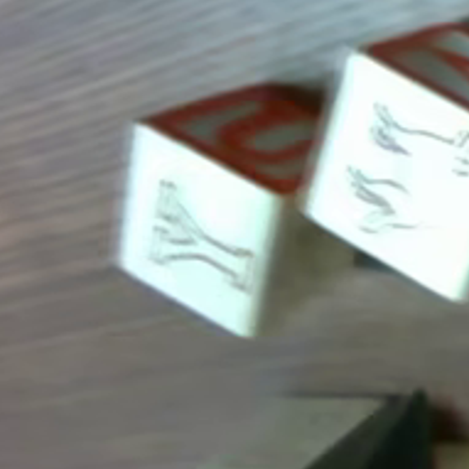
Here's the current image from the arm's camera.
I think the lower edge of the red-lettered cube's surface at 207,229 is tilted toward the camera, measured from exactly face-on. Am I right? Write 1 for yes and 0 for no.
0
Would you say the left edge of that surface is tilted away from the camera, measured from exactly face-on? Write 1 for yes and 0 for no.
1
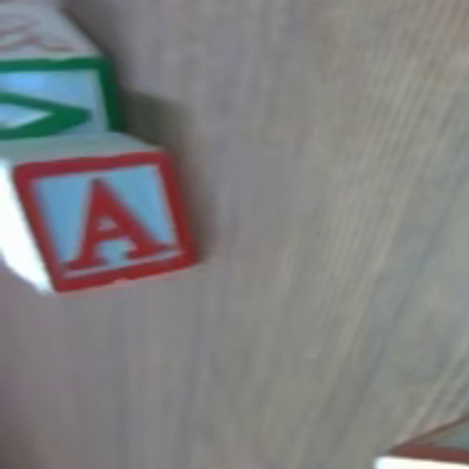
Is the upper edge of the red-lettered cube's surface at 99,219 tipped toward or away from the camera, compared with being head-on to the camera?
toward the camera
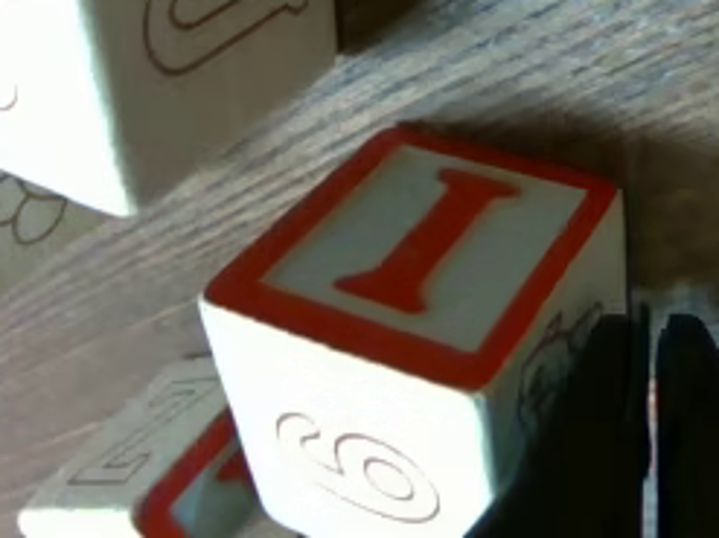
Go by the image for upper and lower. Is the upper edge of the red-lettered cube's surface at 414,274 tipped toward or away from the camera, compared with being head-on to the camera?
away from the camera
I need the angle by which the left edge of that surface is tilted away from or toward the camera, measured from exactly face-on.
11 deg away from the camera
